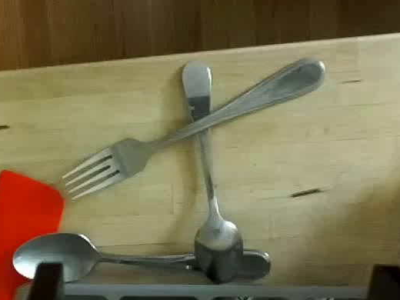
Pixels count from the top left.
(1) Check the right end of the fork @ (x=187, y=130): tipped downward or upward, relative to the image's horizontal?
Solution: upward
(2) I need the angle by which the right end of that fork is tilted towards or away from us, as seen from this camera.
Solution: towards us by 1°
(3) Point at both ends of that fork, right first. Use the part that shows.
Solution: (x=324, y=67) and (x=63, y=187)
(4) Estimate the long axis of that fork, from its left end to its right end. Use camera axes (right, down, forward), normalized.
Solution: x=0.91, y=-0.41, z=-0.02
